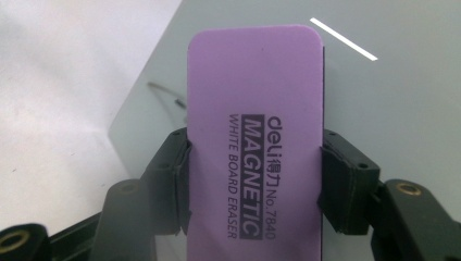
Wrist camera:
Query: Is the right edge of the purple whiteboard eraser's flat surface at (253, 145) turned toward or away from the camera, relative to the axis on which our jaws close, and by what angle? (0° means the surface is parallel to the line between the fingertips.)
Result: toward by 7 degrees
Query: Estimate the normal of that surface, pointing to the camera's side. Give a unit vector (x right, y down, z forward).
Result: x=-0.11, y=-0.02, z=-0.99
